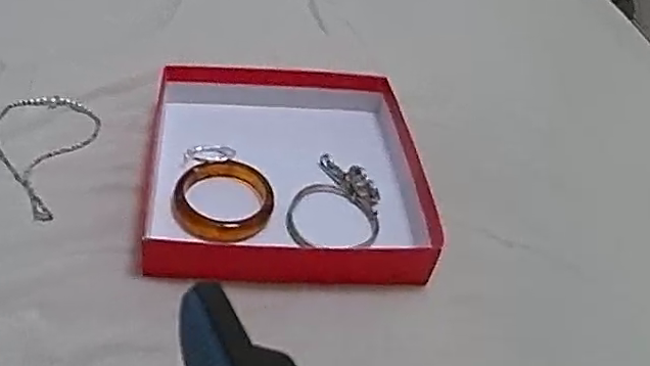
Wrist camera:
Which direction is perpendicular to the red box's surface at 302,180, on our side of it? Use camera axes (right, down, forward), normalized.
[0.18, -0.73, -0.66]
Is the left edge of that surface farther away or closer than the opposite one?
Closer.
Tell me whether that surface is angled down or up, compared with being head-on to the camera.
Up.
